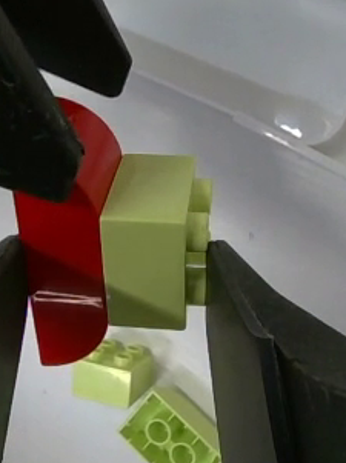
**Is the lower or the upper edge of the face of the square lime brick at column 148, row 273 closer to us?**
The upper edge

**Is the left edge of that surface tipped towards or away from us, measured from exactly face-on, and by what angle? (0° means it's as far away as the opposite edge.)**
9° away from us

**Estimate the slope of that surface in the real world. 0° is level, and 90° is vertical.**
27°

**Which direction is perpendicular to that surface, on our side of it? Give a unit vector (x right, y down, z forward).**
x=-0.10, y=0.51, z=-0.85

